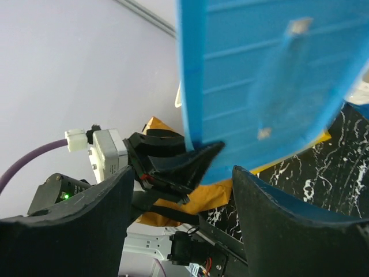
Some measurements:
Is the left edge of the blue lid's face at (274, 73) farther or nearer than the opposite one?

nearer

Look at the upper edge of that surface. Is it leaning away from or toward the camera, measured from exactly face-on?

toward

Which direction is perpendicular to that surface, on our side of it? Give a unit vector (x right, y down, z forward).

(0.30, 0.73, -0.62)

